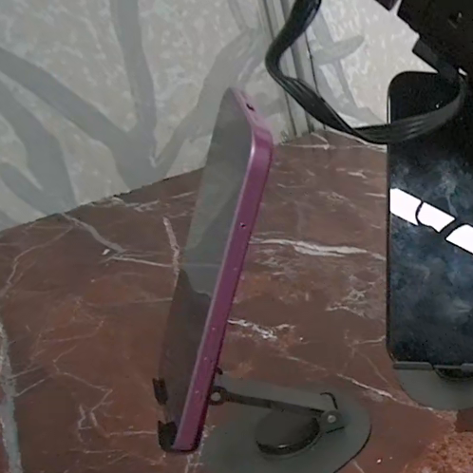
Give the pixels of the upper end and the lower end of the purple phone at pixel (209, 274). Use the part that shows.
(251, 95) and (168, 450)
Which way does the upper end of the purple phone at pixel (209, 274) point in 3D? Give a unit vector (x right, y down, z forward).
(0.27, -0.93, -0.26)
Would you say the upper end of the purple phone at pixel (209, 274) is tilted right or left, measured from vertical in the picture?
Right
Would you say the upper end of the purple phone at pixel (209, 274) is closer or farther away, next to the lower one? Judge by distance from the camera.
Closer
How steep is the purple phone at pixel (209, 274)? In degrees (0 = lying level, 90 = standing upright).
61 degrees
